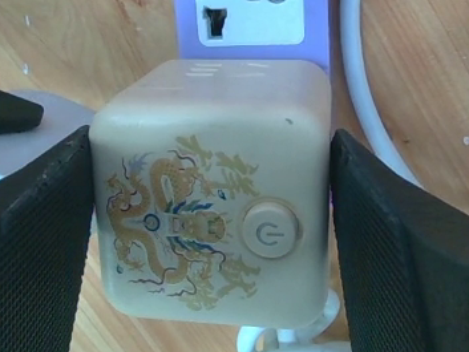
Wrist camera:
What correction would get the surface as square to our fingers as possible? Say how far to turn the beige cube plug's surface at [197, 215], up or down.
Turn it down by 37 deg
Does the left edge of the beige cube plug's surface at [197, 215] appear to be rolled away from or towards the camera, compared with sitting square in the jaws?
Away
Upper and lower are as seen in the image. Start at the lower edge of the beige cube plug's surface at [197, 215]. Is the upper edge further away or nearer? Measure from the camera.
Nearer
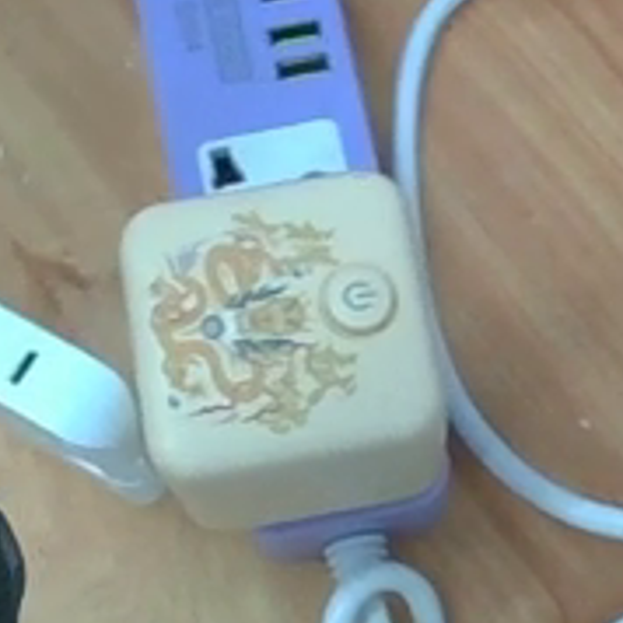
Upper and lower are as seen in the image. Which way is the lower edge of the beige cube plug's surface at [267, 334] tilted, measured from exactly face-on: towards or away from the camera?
Towards
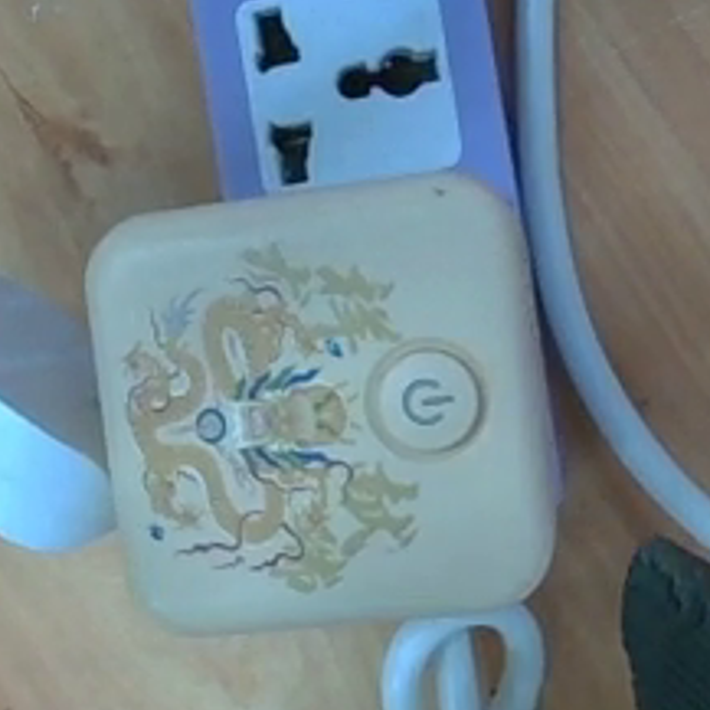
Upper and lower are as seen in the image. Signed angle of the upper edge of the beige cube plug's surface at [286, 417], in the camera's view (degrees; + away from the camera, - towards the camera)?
-5
